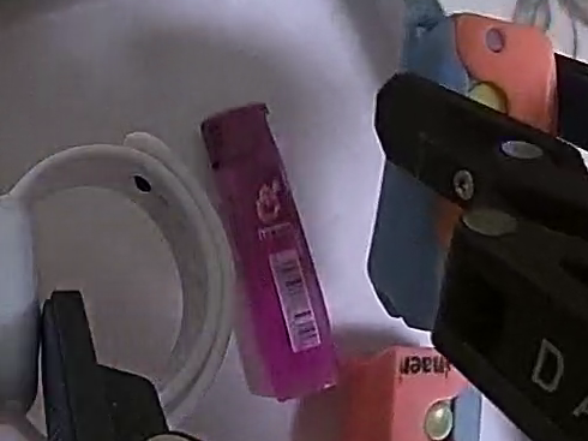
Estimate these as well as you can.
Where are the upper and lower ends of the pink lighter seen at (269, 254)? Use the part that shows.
(228, 110) and (305, 399)
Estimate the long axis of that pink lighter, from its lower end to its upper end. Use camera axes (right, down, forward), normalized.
(-0.29, -0.95, 0.14)
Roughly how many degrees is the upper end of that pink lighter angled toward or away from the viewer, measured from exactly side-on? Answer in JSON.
{"direction": "away", "degrees": 6}
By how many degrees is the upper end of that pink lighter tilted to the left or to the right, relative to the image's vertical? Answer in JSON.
{"direction": "left", "degrees": 15}
